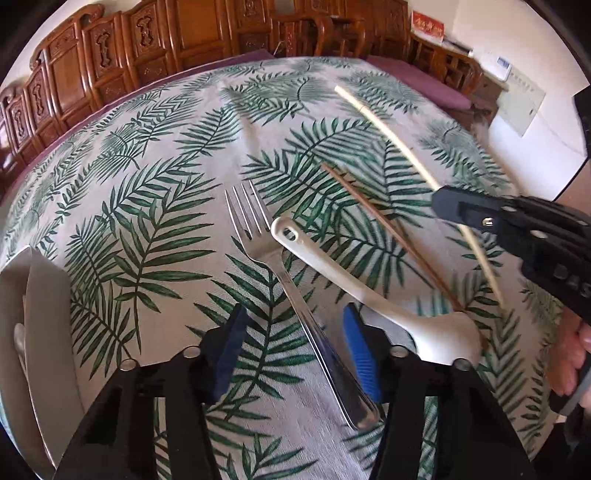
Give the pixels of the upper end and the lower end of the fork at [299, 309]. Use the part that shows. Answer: [232, 186] and [371, 427]
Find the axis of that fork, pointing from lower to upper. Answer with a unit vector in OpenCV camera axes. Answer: [-0.48, -0.76, 0.43]
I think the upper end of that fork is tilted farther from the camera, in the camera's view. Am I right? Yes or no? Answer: yes
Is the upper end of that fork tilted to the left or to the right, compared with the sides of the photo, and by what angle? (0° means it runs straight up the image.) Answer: left by 30°
